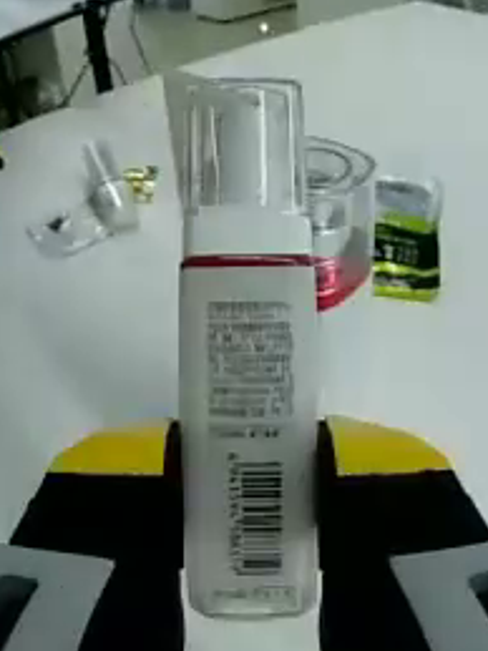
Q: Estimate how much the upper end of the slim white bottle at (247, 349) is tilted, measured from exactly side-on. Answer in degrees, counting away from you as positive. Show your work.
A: Ends: upper (242, 77); lower (254, 616)
Axis, lower to upper (right, down, forward): [-0.02, -1.00, 0.05]
Result: 0
